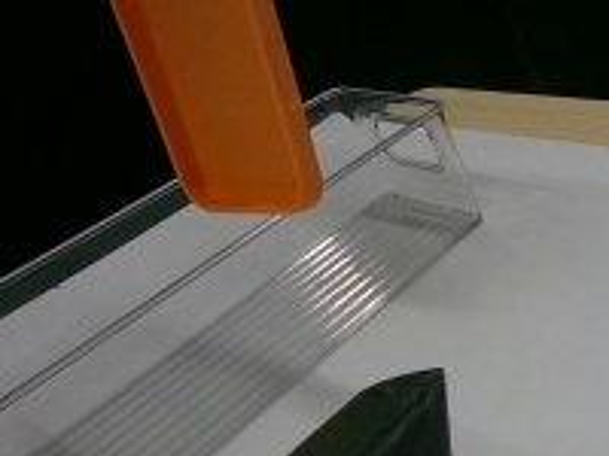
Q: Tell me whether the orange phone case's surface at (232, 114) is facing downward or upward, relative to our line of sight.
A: Downward.
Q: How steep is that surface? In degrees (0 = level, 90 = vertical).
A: 68°.
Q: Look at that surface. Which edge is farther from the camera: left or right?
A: The left edge.
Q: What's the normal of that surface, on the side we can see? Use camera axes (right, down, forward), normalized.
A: x=-0.75, y=0.27, z=-0.61
